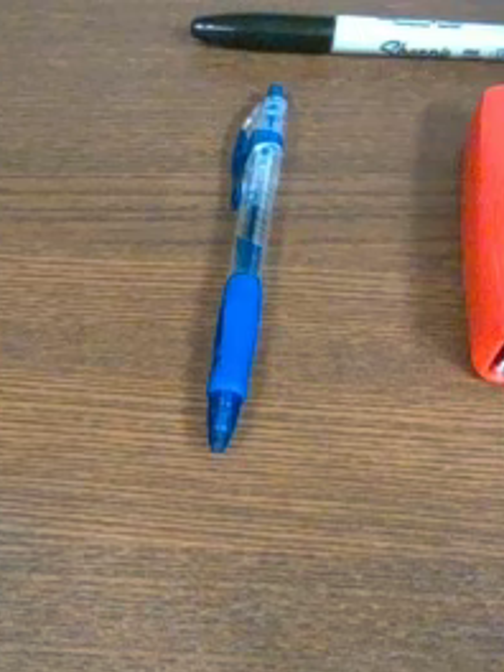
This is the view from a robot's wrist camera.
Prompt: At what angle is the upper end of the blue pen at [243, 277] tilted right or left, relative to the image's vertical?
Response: right by 7°

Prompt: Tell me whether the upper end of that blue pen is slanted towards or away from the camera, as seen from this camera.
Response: away

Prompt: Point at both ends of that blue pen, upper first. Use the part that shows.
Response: [267, 84] and [222, 452]

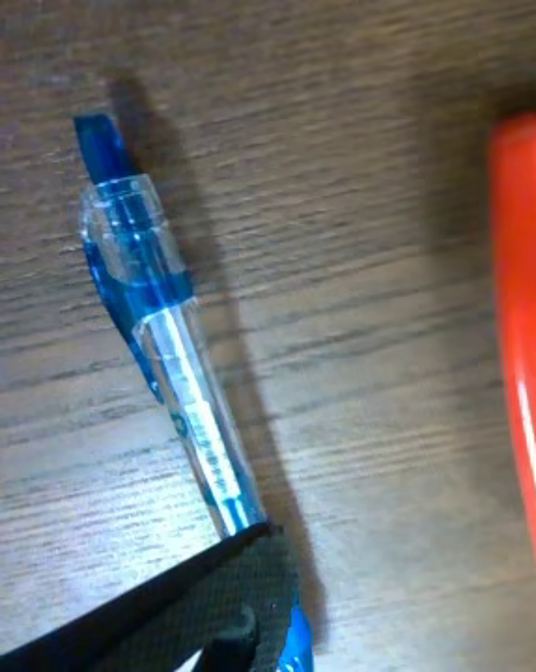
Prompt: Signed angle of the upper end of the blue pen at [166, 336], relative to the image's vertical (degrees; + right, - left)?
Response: -23

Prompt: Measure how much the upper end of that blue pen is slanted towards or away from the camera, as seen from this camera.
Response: towards by 19°

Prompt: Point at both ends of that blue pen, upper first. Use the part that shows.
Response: [75, 116] and [246, 528]

